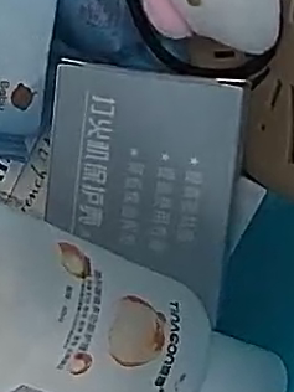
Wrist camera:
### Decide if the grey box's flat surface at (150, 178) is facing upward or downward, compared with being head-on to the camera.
Downward.

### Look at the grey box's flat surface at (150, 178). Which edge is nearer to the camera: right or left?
The right edge.

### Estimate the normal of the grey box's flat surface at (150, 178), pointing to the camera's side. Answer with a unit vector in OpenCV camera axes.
[-0.21, 0.20, -0.96]

